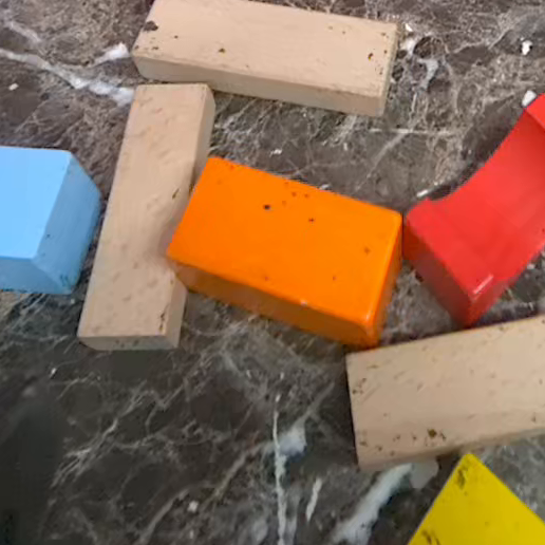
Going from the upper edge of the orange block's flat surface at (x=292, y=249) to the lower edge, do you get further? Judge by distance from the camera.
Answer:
no
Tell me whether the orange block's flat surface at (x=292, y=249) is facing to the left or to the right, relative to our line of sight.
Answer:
to the left
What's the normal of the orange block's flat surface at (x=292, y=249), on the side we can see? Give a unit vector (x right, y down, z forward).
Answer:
[-0.17, -0.29, -0.94]
